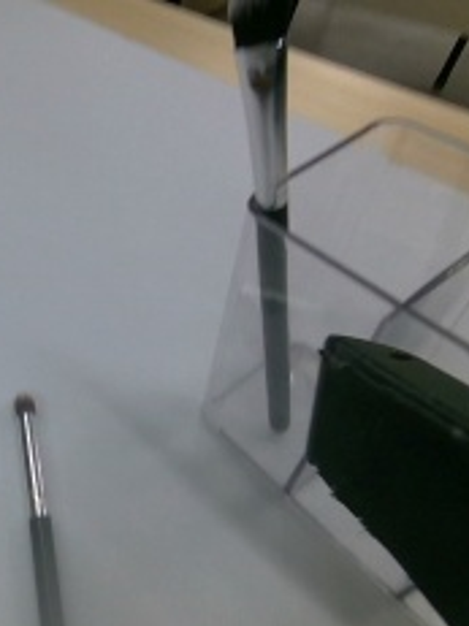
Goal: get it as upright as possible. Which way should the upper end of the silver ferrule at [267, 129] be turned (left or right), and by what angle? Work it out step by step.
Ends: upper [262, 44]; lower [272, 209]
Axis, lower to upper (right, down, forward): x=-0.09, y=-0.68, z=-0.73
Up: x=0.17, y=-0.64, z=-0.75
Result: Turn it 15 degrees right
